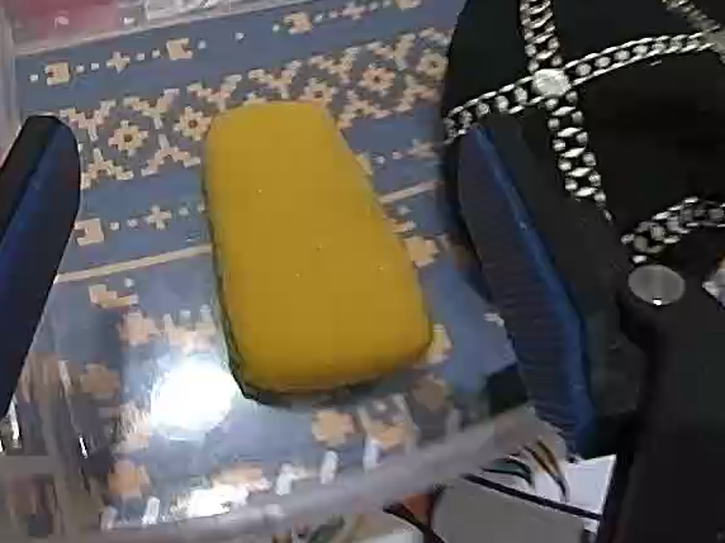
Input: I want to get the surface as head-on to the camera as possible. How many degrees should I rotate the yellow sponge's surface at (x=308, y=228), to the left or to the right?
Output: turn it to the left by 4 deg
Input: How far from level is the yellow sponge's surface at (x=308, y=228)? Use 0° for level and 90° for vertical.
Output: 2 deg
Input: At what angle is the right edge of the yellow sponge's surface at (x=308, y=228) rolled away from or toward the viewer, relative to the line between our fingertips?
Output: 0 deg
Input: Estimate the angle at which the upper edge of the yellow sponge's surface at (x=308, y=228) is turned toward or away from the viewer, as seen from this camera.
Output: away from the viewer by 24 deg
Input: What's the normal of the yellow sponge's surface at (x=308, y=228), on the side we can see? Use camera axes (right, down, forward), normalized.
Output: [0.12, -0.35, -0.93]
